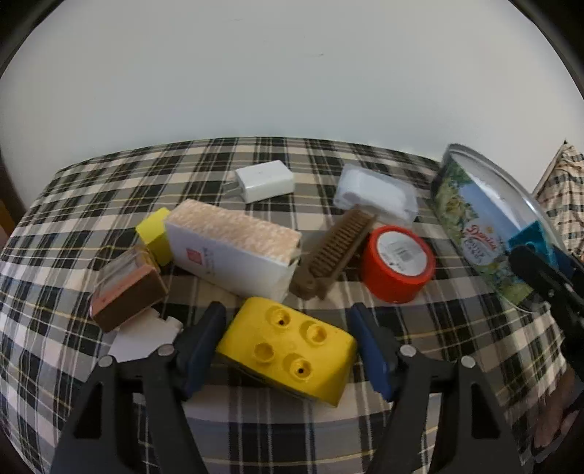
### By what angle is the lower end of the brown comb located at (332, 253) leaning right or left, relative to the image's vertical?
Left by 38 degrees.

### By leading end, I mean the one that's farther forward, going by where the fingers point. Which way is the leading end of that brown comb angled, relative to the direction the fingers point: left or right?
Right.

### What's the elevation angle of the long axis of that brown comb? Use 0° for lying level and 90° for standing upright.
0 degrees.

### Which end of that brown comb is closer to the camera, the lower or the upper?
Lower.

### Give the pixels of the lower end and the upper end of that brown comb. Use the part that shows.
(297, 297) and (367, 207)

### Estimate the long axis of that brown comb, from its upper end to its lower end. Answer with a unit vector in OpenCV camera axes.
(-0.58, 0.56, -0.59)

